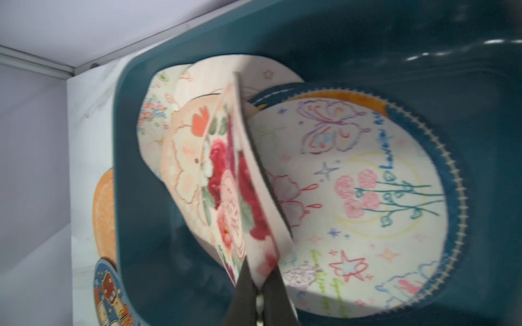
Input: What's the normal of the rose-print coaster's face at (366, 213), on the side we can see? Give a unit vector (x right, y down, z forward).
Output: [-0.40, 0.06, -0.91]
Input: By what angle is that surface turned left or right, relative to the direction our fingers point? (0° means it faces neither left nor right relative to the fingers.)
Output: 26° left.
